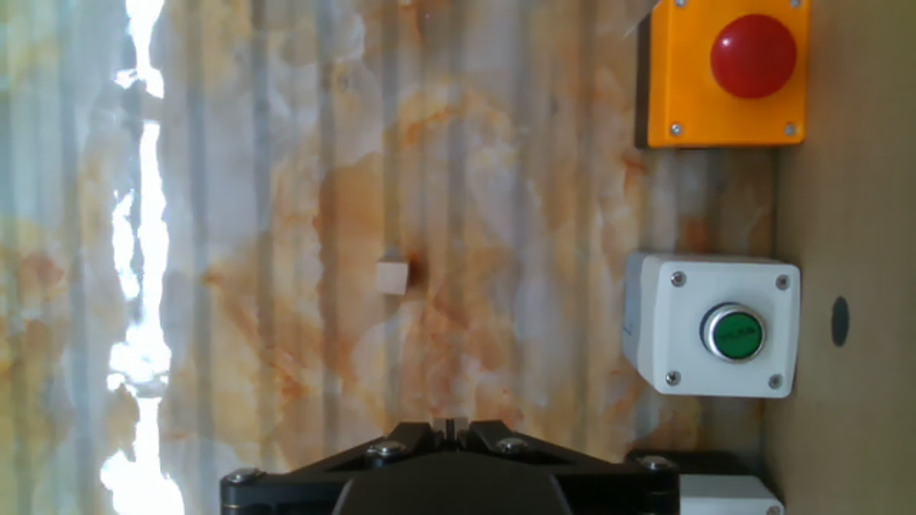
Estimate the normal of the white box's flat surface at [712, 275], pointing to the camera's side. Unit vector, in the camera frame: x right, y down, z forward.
[-0.05, 0.07, -1.00]
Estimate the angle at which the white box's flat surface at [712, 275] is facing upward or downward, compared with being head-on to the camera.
6 deg down
